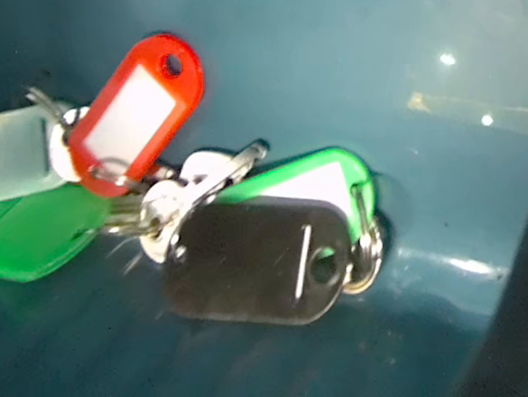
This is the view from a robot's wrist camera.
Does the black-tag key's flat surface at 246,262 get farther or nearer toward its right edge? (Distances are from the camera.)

nearer

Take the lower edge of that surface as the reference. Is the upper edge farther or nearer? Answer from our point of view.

nearer

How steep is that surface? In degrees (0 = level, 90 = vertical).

17 degrees

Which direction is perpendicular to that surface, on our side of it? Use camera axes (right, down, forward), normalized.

[-0.55, 0.23, -0.80]

